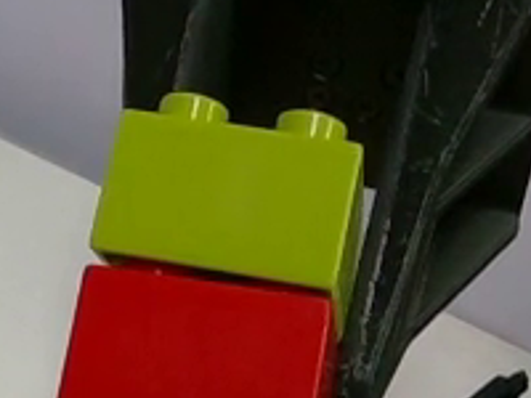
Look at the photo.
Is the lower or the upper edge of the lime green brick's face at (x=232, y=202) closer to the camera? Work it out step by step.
Normal (right, down, forward): x=-0.13, y=-0.35, z=-0.93
Result: Lower.
